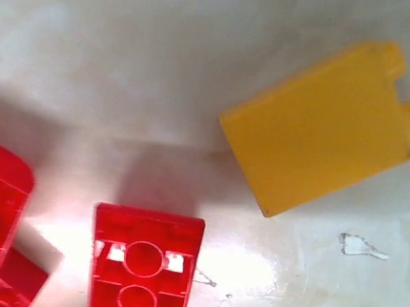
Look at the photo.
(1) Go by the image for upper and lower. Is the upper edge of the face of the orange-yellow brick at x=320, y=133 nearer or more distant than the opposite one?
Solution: nearer
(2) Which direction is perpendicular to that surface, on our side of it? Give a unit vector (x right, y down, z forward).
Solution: [0.01, 0.23, -0.97]
